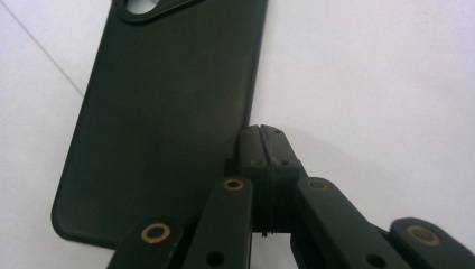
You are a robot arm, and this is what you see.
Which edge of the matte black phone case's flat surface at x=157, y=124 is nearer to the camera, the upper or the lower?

lower

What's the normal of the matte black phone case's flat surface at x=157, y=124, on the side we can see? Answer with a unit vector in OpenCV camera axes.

[-0.06, -0.15, -0.99]

